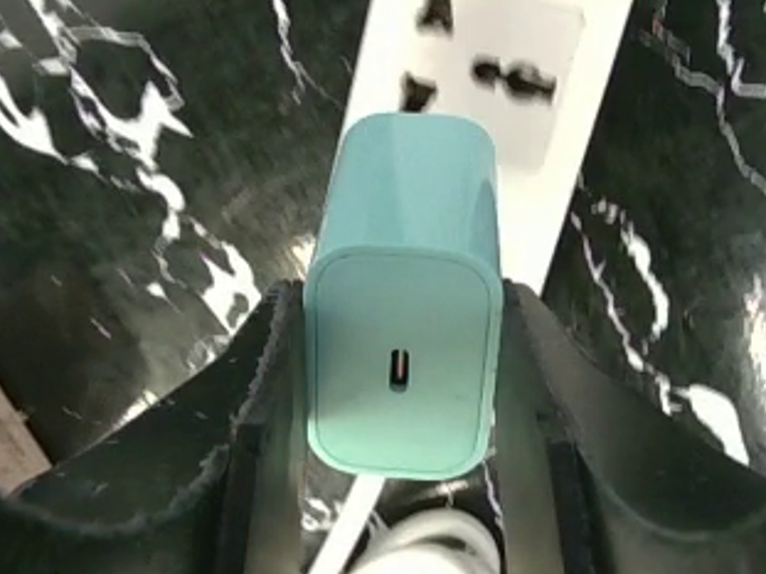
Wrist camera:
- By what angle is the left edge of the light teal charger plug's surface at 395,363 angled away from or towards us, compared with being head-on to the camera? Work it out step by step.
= Normal (right, down, forward): x=-0.07, y=0.50, z=-0.86
Result: away by 4 deg
